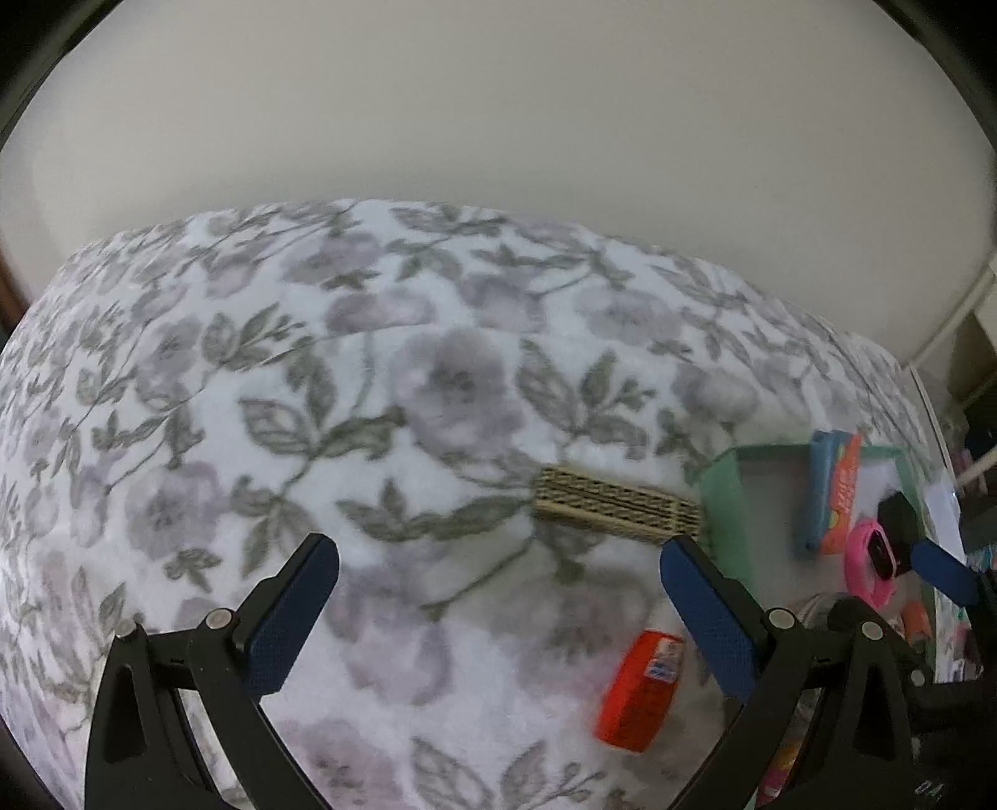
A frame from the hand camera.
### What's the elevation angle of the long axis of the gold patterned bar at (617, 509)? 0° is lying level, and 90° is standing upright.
1°

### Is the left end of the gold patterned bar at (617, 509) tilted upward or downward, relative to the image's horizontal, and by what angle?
Up by 14°

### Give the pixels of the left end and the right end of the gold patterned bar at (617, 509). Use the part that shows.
(532, 487) and (701, 528)

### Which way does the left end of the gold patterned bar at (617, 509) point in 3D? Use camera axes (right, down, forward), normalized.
[-0.96, -0.26, 0.07]

